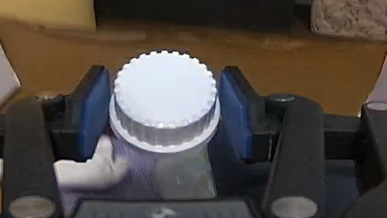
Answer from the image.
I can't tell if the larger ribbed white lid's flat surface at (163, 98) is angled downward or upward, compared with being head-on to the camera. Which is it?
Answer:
upward
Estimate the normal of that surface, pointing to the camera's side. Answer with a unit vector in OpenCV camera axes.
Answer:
[0.03, -0.59, -0.80]
